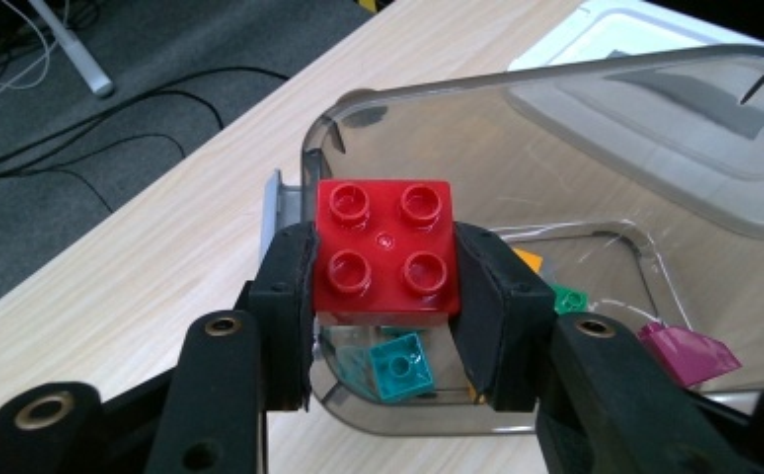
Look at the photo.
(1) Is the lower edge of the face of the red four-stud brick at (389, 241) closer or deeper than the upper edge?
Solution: Closer.
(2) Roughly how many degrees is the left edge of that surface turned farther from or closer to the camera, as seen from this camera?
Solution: 6 deg closer to the camera.
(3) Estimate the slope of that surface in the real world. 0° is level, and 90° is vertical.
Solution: 10 deg.
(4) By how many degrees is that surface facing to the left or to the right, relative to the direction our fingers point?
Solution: 0 deg.
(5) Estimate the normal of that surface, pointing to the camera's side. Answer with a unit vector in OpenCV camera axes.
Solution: (0.08, -0.39, -0.92)
